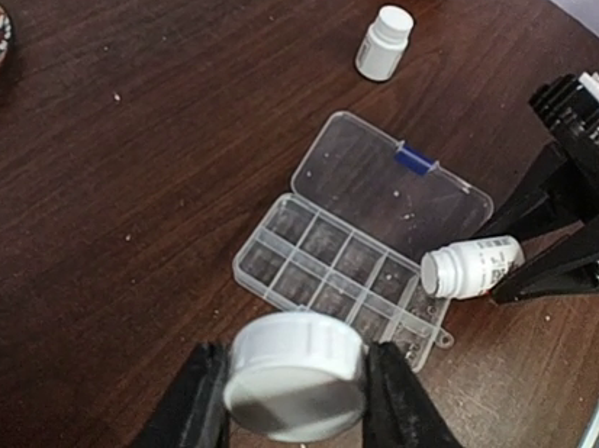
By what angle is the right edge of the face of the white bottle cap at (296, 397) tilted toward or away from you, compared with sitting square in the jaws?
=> toward by 2 degrees
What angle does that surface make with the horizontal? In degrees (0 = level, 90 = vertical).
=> 60 degrees
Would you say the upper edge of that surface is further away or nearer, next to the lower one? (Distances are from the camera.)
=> nearer
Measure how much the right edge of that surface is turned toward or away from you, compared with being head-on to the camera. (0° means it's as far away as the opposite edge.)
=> toward by 4 degrees
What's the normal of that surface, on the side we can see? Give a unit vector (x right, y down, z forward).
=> (-0.03, 0.54, -0.84)
